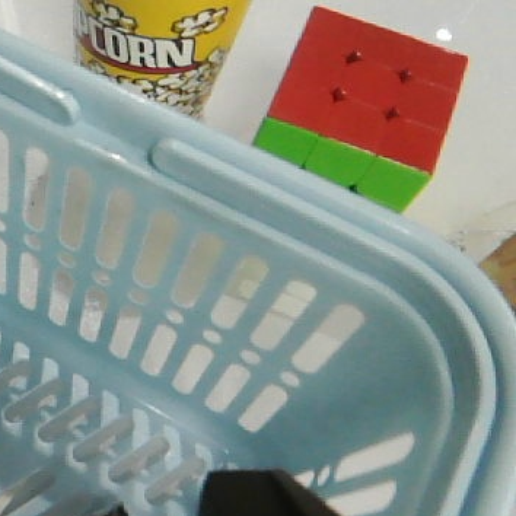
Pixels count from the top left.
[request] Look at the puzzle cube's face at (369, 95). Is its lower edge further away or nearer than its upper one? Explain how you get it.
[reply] Normal (right, down, forward): (0.27, -0.47, -0.84)
Result: Nearer
